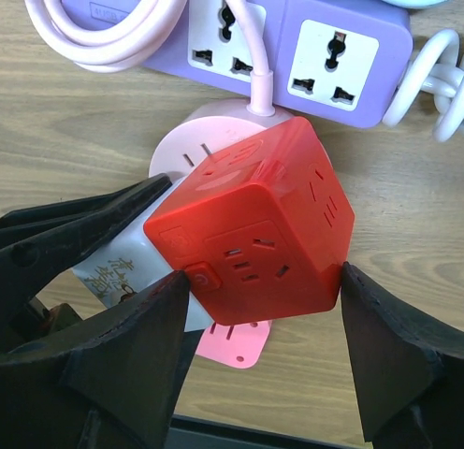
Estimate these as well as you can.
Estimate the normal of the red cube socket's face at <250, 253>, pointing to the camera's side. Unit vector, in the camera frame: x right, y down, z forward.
[-0.29, 0.58, -0.76]

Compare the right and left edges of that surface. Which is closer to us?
Right

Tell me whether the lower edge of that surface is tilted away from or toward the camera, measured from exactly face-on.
Away

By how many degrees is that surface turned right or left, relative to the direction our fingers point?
Left by 11 deg

